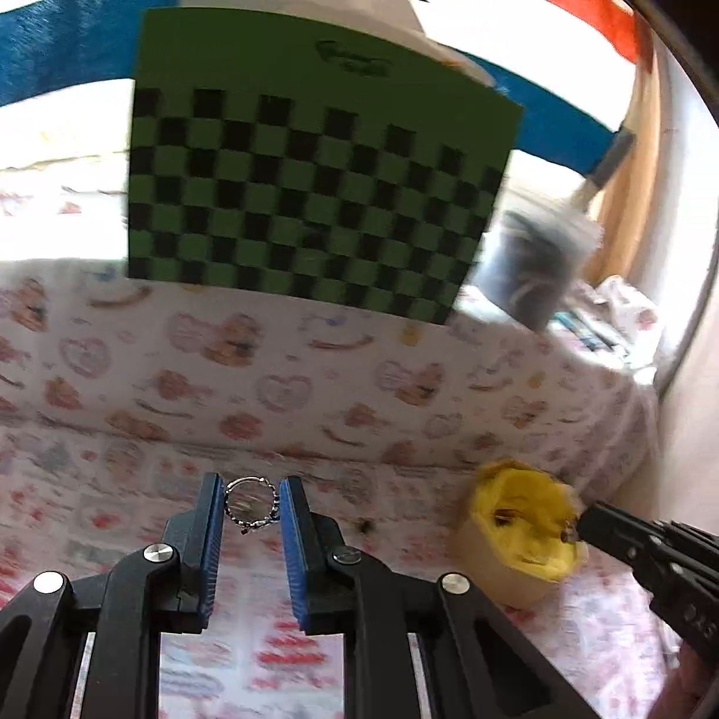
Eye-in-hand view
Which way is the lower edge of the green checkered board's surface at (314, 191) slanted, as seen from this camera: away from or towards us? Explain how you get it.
Normal (right, down, forward): x=0.22, y=0.61, z=-0.76
Result: away

